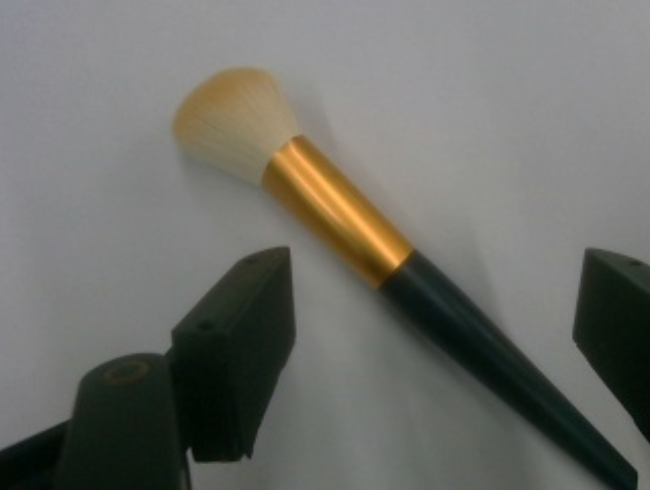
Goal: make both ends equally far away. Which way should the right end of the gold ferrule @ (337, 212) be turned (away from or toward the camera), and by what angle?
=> turn it 9° away from the camera
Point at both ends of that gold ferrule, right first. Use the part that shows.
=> (394, 268) and (277, 153)
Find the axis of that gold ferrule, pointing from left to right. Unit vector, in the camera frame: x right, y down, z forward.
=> (0.70, 0.70, -0.13)
